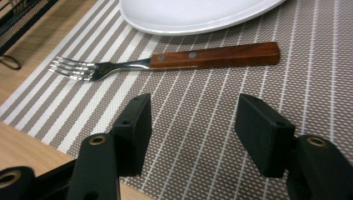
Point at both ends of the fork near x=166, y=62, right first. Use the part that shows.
x=279, y=51 and x=49, y=74
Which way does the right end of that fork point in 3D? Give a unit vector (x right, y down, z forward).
[0.93, -0.02, -0.36]
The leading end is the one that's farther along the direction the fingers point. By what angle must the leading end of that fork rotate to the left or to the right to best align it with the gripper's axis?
Turn it to the right by 70°
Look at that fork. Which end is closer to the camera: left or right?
The right end
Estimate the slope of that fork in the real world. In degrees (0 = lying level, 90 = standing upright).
2°
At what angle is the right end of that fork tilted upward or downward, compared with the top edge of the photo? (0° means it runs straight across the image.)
Upward by 6°
